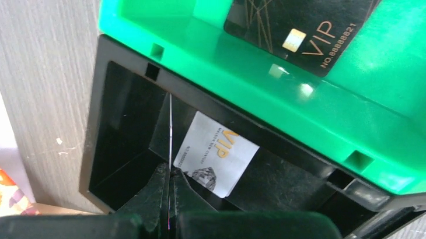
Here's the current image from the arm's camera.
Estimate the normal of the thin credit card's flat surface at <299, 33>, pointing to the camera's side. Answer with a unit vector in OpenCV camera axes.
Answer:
[-0.35, 0.26, -0.90]
